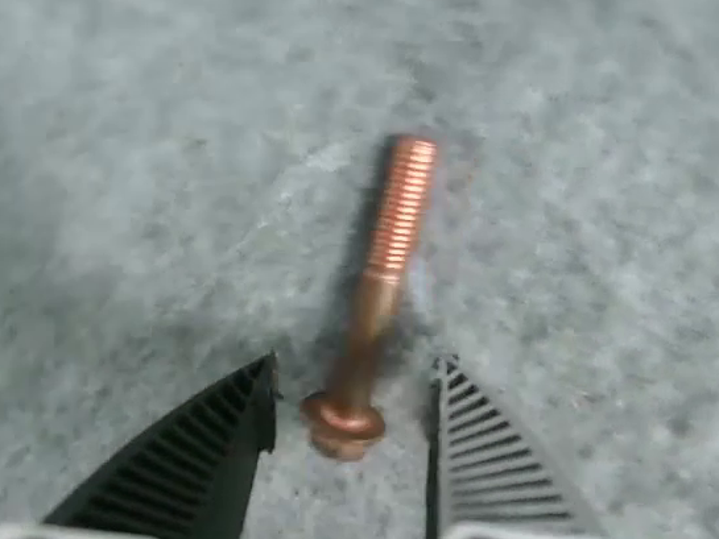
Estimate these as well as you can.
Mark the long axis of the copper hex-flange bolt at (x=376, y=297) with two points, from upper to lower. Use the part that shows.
(x=422, y=138) and (x=331, y=457)
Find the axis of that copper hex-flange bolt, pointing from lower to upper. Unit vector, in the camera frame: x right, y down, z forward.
(0.25, -0.92, -0.29)
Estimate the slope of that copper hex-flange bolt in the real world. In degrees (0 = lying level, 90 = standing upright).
6 degrees
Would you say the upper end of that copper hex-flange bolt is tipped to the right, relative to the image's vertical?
yes
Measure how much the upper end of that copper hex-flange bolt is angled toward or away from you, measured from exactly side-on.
toward me by 21 degrees
